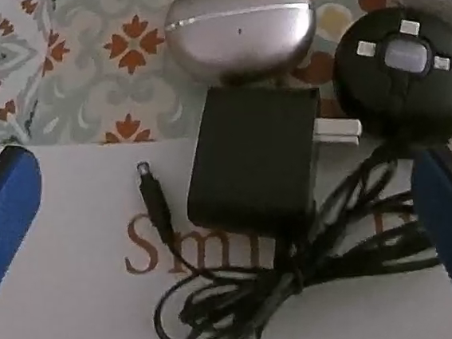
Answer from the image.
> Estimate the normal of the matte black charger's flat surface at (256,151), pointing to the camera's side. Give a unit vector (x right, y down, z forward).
(-0.20, -0.29, -0.94)
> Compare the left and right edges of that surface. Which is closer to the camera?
Right.
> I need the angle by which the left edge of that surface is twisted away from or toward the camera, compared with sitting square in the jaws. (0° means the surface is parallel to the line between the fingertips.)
Away by 12 deg.
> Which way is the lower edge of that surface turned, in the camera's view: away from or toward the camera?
Toward.
